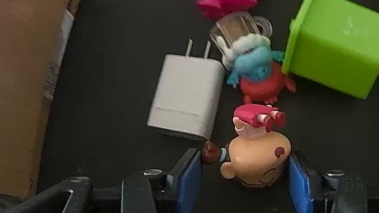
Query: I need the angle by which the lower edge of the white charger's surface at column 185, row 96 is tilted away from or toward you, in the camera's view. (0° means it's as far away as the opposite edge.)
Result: 21 deg toward.
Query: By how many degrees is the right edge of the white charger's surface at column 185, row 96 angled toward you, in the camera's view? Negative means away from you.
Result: 19
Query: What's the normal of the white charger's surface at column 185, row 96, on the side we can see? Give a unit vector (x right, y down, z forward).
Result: [-0.30, -0.31, -0.90]
